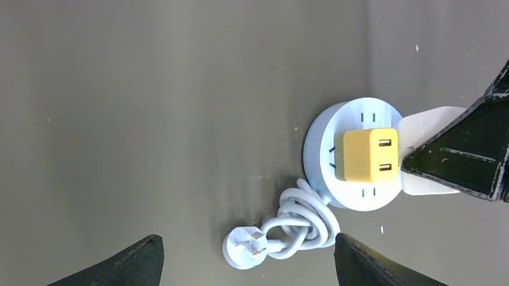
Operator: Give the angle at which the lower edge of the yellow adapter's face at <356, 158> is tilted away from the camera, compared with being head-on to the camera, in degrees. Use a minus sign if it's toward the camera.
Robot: 3
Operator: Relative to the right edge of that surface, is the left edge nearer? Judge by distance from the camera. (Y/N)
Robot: N
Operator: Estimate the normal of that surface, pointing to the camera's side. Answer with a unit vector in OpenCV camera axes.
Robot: (-0.92, 0.03, -0.38)
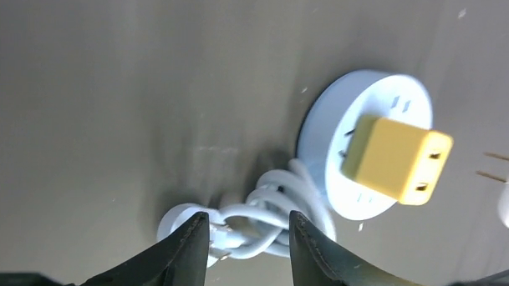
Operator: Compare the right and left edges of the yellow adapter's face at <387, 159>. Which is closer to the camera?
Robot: right
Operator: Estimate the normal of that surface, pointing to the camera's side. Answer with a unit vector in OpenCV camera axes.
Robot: (-0.82, -0.06, -0.57)
